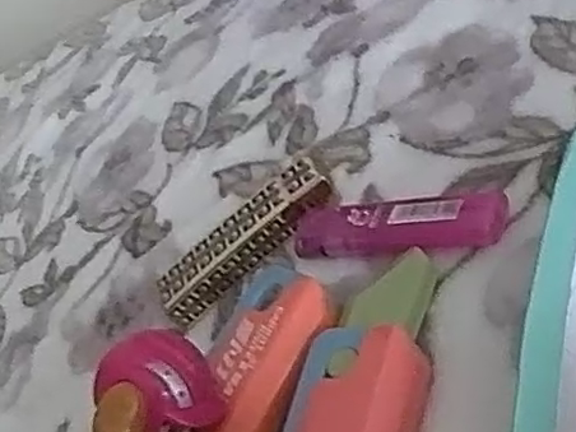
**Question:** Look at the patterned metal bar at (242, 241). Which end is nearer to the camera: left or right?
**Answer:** right

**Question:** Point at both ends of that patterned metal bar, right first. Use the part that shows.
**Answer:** (324, 173) and (164, 312)

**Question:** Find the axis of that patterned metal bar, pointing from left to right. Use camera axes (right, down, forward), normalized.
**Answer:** x=0.78, y=-0.61, z=-0.17

